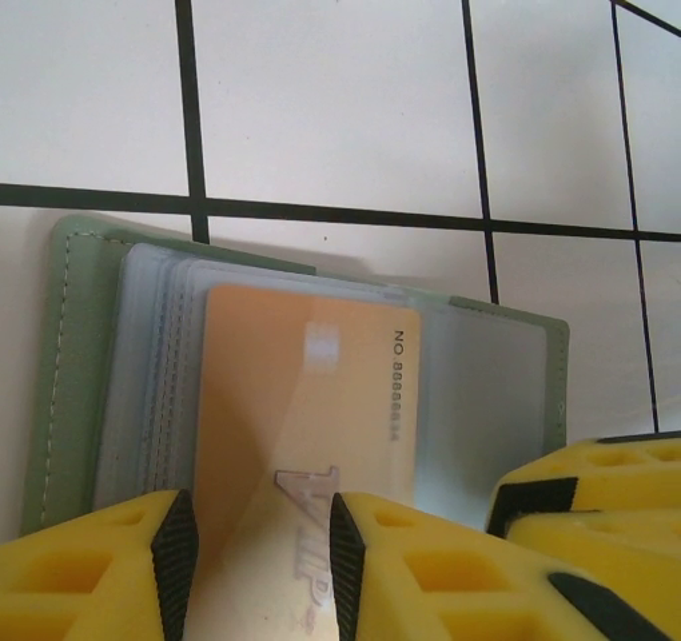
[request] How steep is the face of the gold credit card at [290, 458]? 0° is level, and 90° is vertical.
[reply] 3 degrees
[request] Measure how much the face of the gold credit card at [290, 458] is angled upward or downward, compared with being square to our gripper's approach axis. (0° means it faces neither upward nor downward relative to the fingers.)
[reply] 28 degrees up
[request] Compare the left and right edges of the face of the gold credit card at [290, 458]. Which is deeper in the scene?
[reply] right
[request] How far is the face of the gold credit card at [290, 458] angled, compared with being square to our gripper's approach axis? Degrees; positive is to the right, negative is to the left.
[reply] 33
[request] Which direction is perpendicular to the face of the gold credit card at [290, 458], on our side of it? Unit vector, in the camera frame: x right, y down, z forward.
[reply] [0.63, -0.04, -0.78]
